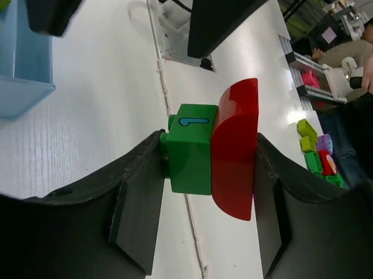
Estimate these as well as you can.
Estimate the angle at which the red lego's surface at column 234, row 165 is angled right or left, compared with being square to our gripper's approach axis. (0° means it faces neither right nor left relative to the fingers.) 9 degrees left
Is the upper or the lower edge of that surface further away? lower
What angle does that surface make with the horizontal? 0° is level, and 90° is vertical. 78 degrees
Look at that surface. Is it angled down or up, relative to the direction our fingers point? up
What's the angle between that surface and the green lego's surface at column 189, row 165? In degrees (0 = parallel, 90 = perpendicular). 1 degree
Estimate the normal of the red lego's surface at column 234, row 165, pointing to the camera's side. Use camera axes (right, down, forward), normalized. [-0.23, 0.58, -0.78]
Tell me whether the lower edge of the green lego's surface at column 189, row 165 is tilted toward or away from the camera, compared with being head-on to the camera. away
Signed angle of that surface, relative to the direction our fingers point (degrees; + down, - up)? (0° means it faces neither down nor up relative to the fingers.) -20
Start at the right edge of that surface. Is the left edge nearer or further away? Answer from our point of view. further away
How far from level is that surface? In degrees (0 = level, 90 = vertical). 78 degrees
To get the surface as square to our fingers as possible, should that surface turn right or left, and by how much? turn it 8 degrees right
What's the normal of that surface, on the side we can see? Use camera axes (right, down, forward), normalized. [-0.22, 0.60, -0.77]
